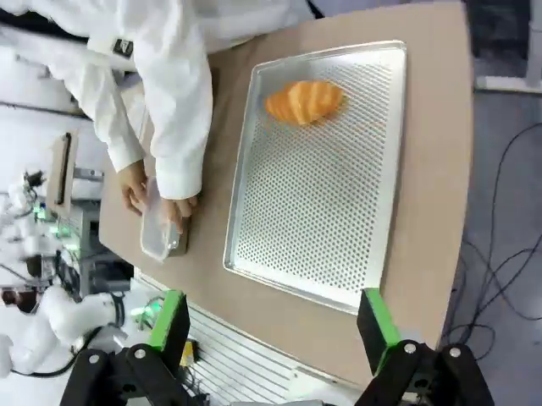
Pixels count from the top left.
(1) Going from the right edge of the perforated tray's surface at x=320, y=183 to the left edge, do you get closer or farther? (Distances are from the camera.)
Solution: farther
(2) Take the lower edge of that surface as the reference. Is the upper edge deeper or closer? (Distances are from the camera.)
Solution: deeper
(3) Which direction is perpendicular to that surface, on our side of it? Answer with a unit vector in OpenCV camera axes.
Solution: (-0.65, -0.09, -0.76)
